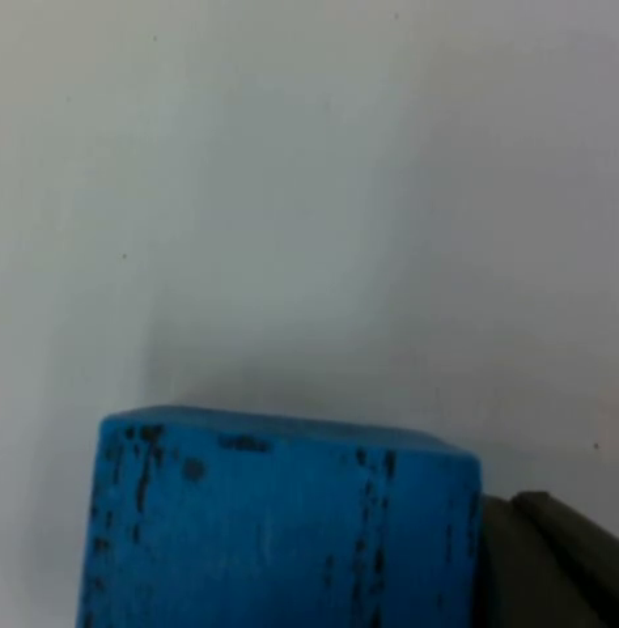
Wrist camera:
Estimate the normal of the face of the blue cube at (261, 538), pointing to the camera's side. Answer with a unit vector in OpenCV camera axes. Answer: [-0.03, -0.22, -0.97]
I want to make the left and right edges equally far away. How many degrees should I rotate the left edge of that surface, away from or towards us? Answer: turn it 5 degrees towards us
